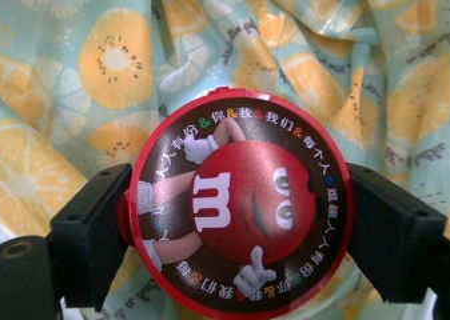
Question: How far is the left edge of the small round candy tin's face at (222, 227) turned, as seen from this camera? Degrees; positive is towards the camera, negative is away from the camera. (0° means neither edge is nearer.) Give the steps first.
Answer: Normal (right, down, forward): (0.13, -0.05, -0.99)
Result: 7

